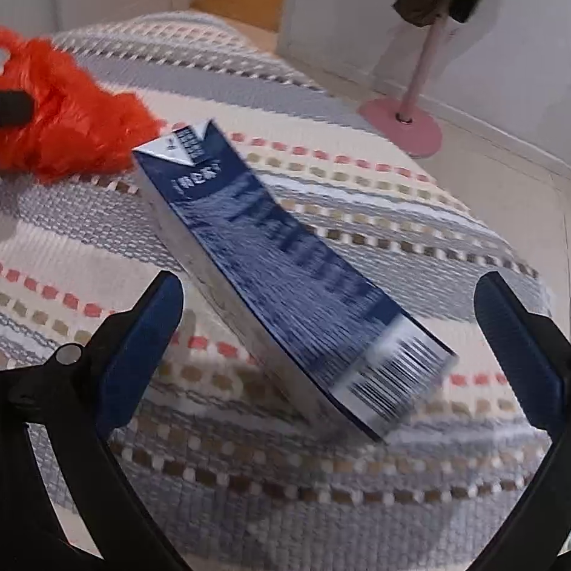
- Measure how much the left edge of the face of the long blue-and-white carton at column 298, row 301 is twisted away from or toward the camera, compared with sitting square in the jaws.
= 10 degrees toward.
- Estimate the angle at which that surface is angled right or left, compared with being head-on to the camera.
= 7 degrees right.
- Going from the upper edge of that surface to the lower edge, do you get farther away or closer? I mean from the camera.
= Closer.
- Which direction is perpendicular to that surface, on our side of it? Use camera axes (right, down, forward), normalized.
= x=0.08, y=-0.43, z=-0.90
